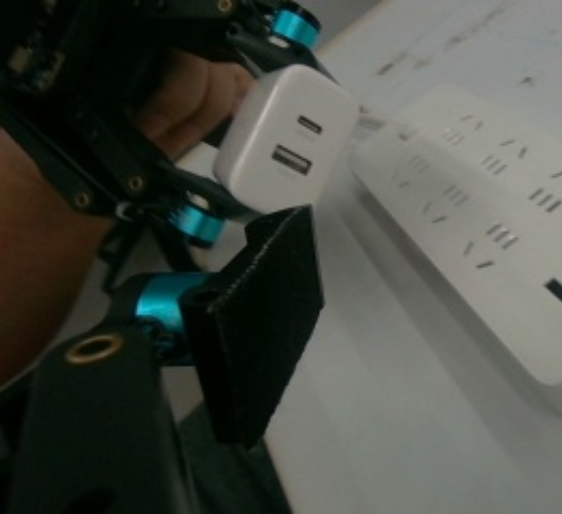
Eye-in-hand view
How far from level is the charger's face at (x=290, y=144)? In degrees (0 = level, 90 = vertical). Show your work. Normal (right, down, forward): x=0.12, y=0.20, z=-0.97
Up: x=-0.62, y=-0.59, z=-0.51
Result: 72 degrees
